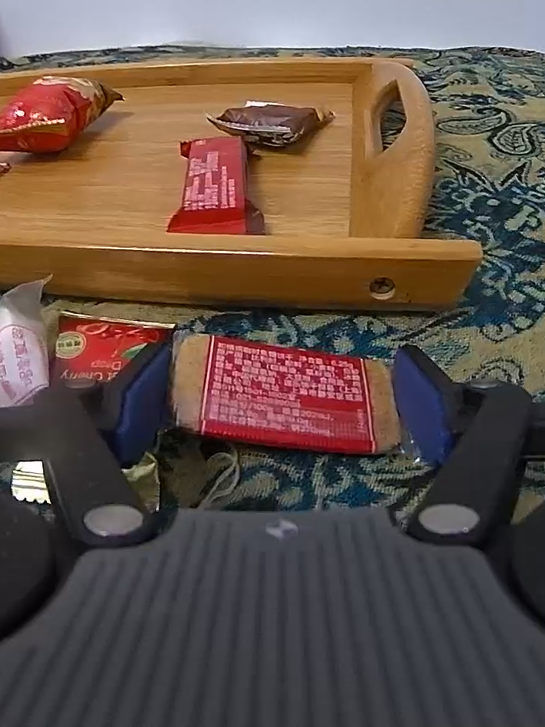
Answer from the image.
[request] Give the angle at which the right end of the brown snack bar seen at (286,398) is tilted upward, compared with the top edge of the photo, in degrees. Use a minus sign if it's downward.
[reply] -9
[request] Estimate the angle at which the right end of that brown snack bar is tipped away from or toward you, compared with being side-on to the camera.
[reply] 8 degrees away
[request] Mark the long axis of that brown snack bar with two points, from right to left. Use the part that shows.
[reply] (404,414) and (168,377)
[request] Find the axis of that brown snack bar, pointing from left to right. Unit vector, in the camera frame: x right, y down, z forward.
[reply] (0.98, 0.17, 0.10)
